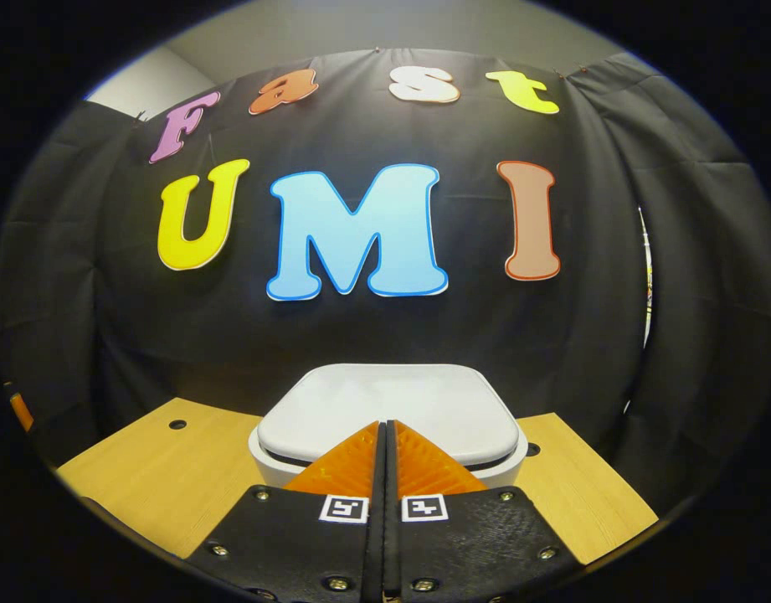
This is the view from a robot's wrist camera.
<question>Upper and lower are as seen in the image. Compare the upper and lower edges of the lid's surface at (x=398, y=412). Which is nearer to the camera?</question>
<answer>the lower edge</answer>
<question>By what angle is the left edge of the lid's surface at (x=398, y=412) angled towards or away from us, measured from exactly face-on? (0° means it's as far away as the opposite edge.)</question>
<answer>4 degrees towards us</answer>
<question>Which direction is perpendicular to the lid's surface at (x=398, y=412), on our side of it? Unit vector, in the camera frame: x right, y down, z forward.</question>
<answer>(0.03, -1.00, -0.09)</answer>
